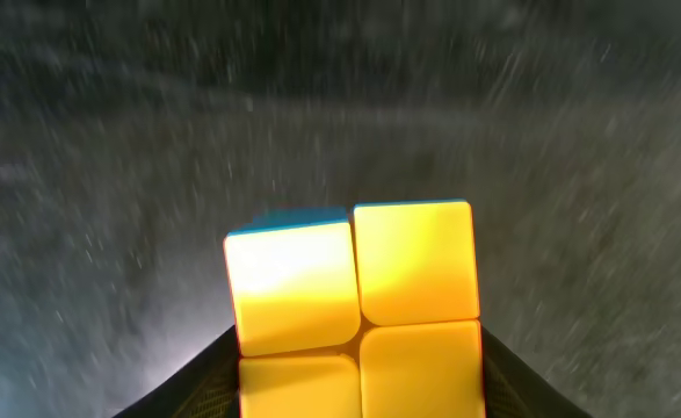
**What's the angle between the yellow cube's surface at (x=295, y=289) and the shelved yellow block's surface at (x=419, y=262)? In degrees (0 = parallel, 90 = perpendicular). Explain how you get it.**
Normal (right, down, forward): (-0.02, -0.09, -1.00)
Other normal: (0.01, -0.07, -1.00)
Result: 2°

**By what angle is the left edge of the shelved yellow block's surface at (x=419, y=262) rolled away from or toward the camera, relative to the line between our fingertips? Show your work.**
Normal (right, down, forward): (0.01, -0.07, -1.00)
Line between the fingertips: (1.00, 0.02, -0.07)
Result: toward by 4°

